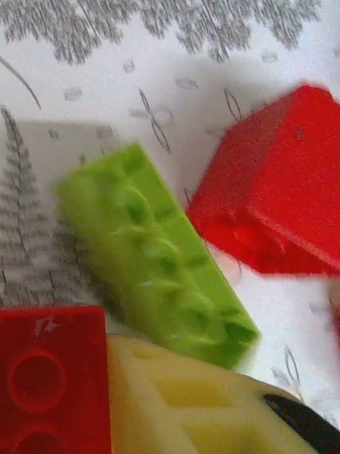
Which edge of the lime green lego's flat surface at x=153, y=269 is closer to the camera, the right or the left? the left edge
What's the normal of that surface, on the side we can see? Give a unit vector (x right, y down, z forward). x=0.44, y=-0.07, z=-0.90
